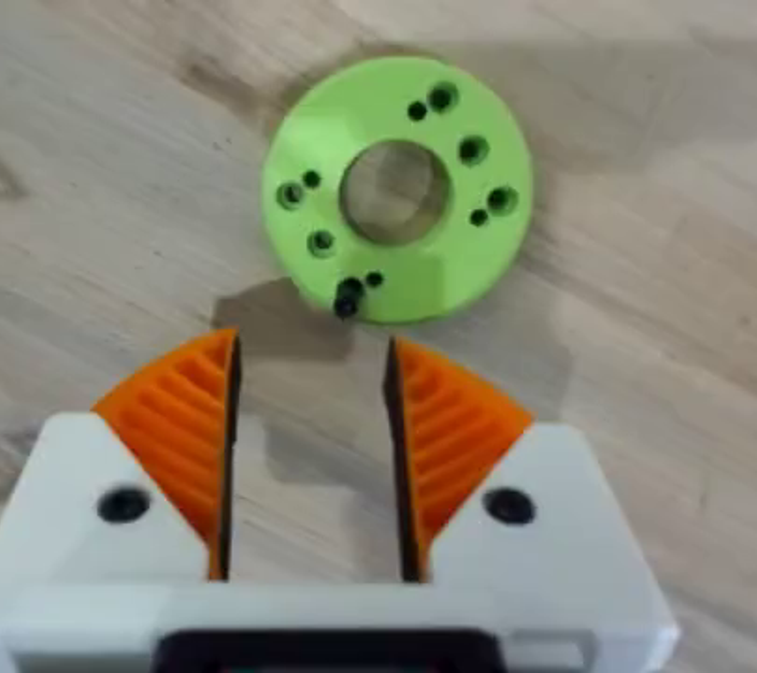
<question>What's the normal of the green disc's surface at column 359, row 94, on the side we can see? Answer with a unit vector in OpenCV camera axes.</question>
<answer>(0.05, 0.30, -0.95)</answer>
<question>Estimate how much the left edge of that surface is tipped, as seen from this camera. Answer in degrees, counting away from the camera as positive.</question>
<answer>-1</answer>
